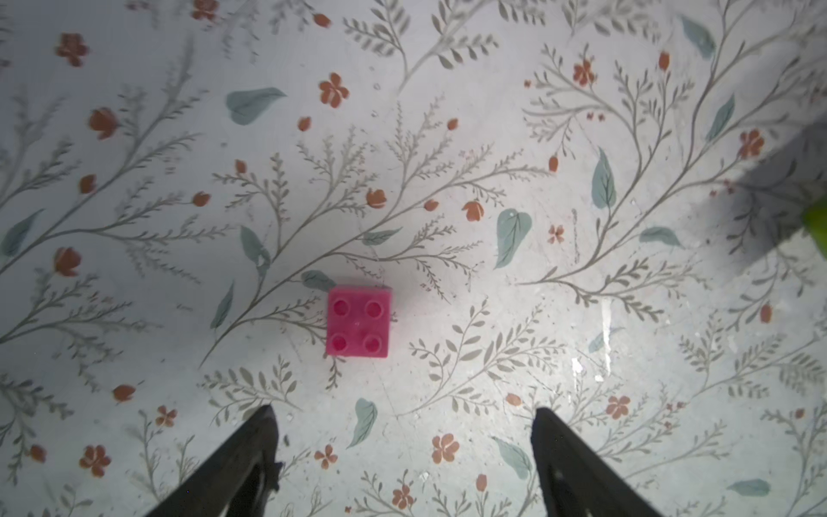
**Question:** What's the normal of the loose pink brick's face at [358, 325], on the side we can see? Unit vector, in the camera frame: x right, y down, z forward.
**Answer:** [0.04, 0.10, -0.99]

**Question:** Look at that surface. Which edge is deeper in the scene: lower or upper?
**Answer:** Lower.

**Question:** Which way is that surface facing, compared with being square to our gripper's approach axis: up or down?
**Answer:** Up.

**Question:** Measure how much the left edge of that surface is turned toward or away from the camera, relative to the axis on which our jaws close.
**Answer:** Toward by 2°.

